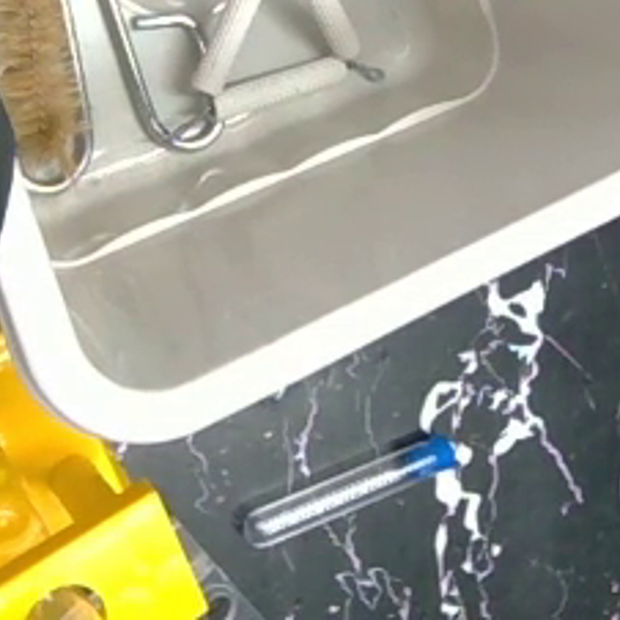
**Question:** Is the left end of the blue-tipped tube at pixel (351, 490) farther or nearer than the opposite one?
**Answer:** nearer

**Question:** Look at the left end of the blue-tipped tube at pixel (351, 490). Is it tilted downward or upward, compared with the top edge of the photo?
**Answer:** downward

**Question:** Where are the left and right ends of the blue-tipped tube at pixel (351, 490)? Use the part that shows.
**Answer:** (244, 535) and (456, 446)

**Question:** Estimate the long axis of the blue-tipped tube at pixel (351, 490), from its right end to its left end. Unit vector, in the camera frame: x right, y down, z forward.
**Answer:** x=-0.91, y=0.29, z=-0.30

